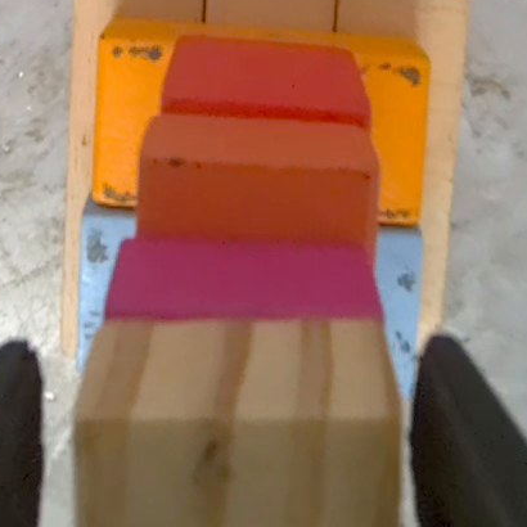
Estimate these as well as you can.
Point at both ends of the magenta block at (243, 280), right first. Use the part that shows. (381, 281) and (106, 279)
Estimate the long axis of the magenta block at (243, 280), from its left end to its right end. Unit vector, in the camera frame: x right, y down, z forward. [1.00, 0.00, 0.04]
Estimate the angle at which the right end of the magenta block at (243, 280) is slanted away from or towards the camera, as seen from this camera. Away from the camera by 1°
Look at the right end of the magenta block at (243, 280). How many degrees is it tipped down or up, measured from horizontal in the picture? 0°
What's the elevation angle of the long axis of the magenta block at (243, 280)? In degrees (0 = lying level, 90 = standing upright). 1°
